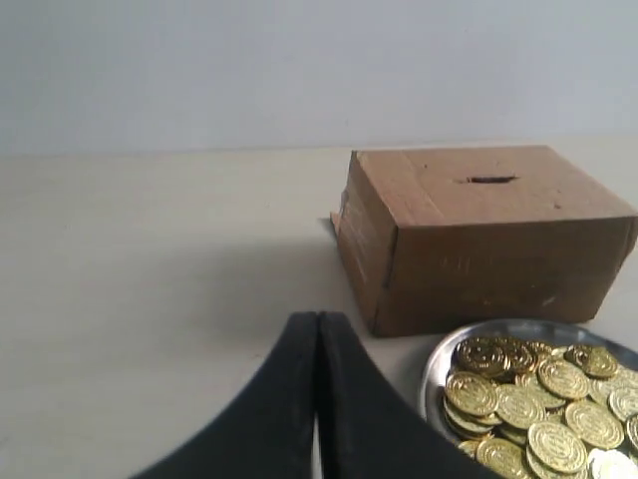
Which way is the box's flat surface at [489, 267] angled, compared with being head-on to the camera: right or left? right
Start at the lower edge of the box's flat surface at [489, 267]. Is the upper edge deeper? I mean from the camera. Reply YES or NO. NO
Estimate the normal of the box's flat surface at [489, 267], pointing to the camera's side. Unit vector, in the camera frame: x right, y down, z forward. (0.18, 0.55, -0.81)
